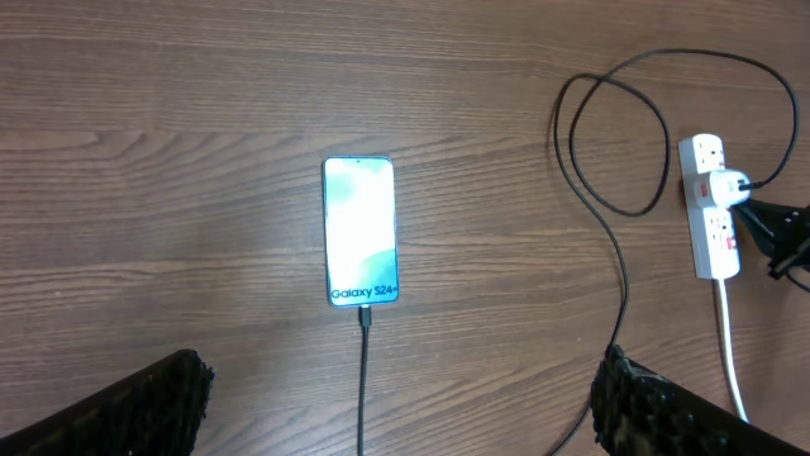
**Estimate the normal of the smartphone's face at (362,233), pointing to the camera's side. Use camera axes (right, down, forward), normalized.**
(0.27, -0.08, -0.96)

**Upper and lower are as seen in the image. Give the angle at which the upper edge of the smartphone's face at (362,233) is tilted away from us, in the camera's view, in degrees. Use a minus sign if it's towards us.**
4

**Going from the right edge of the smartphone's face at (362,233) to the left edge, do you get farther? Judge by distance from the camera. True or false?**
False.

